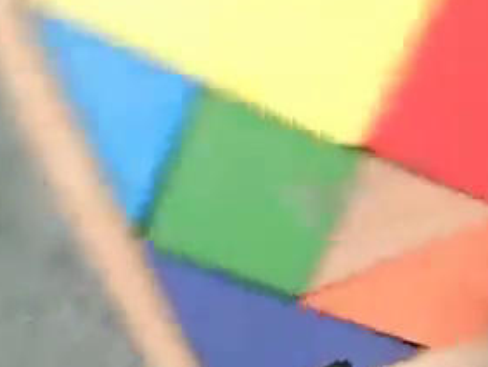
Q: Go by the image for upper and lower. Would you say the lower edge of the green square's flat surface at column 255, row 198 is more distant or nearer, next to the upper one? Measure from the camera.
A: more distant
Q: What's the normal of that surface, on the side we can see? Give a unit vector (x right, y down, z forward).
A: [-0.12, 0.26, -0.96]
